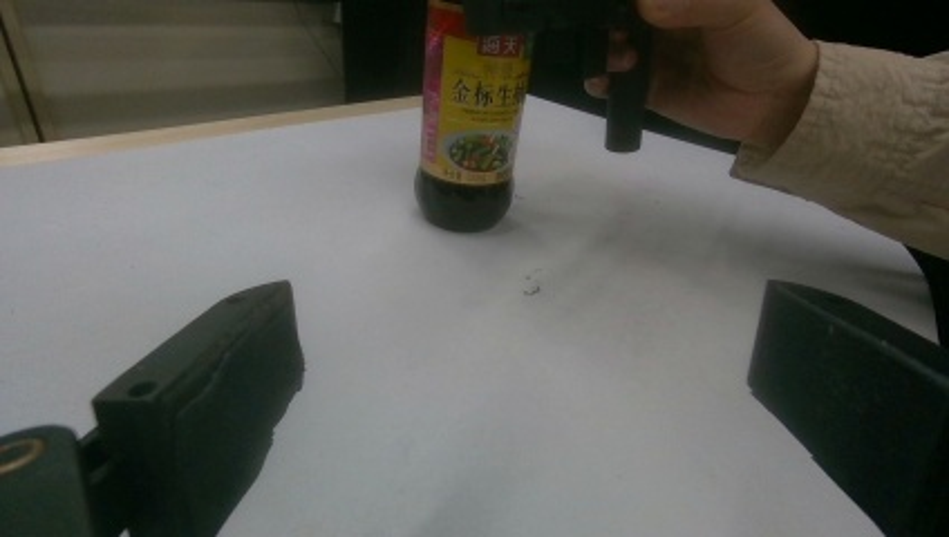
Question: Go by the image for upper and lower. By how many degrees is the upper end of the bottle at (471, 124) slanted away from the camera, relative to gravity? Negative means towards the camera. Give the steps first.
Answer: Ends: upper (483, 3); lower (460, 231)
Axis, lower to upper (right, down, forward): x=0.10, y=-0.85, z=-0.52
Up: x=0.13, y=-0.84, z=-0.52
Result: 0

